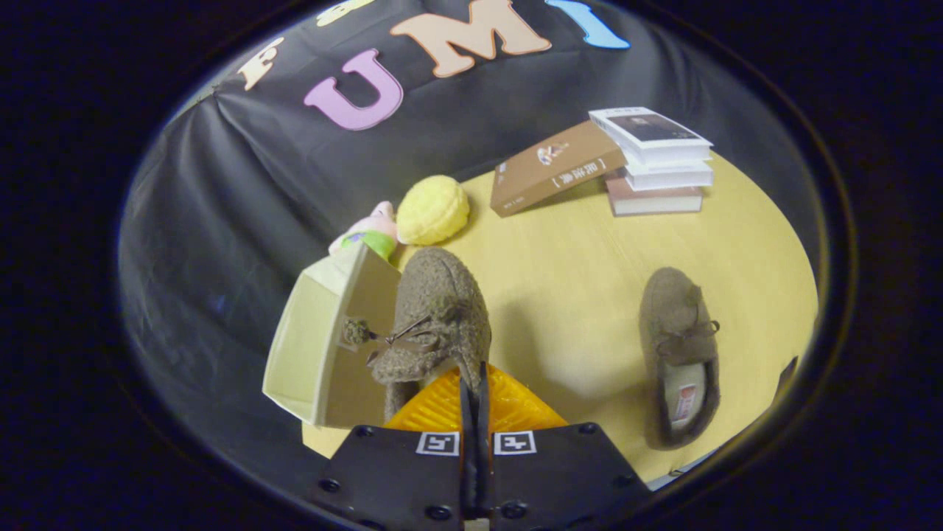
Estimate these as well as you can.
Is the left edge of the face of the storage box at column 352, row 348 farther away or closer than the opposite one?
Closer.

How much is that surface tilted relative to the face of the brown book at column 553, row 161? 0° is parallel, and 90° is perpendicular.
73°.

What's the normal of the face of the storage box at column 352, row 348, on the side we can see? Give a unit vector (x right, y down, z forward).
[0.89, -0.26, -0.36]

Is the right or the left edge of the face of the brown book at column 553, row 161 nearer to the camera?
Right.

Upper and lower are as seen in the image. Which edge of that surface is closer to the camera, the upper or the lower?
Lower.

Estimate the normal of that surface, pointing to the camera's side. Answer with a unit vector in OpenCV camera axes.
[-0.70, -0.45, -0.56]

